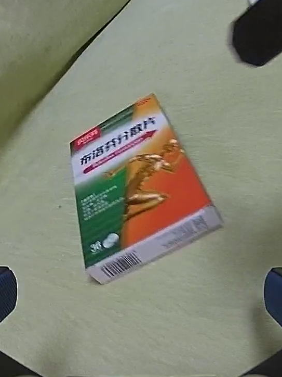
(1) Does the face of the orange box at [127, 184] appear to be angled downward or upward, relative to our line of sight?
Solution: Up.
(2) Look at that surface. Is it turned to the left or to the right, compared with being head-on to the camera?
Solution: Left.
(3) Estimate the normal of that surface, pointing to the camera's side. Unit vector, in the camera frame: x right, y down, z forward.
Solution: x=-0.47, y=-0.57, z=-0.67
